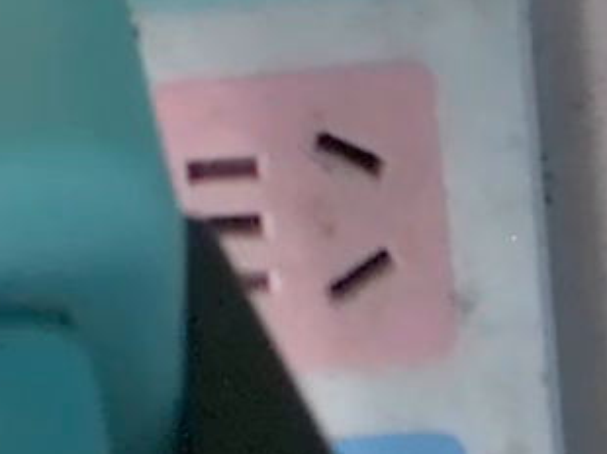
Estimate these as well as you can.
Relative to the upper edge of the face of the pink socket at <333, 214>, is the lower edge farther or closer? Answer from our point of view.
Farther.

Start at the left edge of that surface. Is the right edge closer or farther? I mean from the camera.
Farther.

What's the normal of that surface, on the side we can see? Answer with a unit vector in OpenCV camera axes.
x=0.25, y=0.51, z=-0.82

